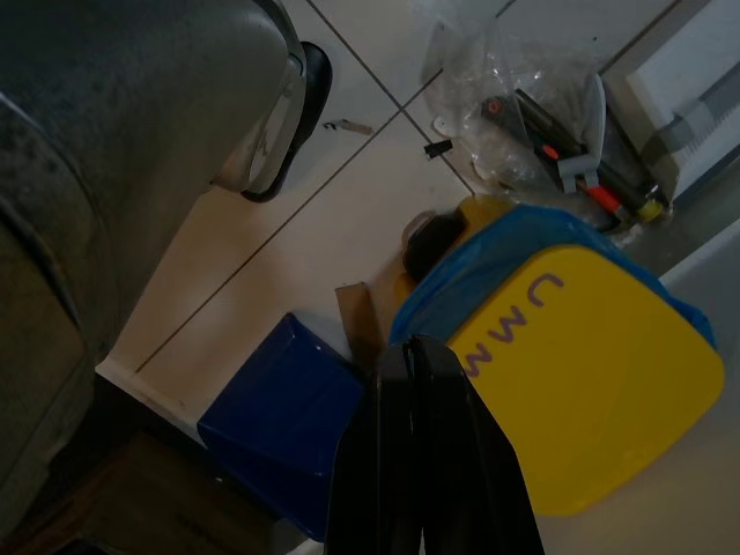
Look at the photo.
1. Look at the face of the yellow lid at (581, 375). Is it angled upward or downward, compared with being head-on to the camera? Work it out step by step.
Normal (right, down, forward): x=0.00, y=0.39, z=-0.92
Result: down
